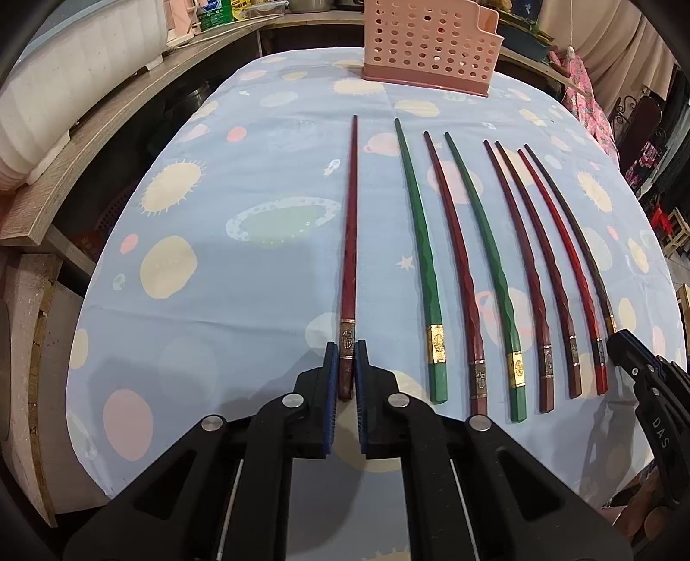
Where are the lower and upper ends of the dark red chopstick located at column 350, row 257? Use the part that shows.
column 344, row 400 and column 355, row 115
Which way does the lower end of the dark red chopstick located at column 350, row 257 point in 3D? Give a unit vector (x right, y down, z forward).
x=-0.04, y=0.90, z=-0.44
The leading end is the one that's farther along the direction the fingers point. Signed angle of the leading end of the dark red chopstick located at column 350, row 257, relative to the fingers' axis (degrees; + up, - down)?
48
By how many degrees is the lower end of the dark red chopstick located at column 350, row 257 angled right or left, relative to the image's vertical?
Left by 2°.
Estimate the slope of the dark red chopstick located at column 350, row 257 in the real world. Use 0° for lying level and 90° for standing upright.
0°.
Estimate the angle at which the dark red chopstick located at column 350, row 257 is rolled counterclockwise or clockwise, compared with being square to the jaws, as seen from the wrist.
Clockwise by 3°.
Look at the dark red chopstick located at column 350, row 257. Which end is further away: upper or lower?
The upper end.
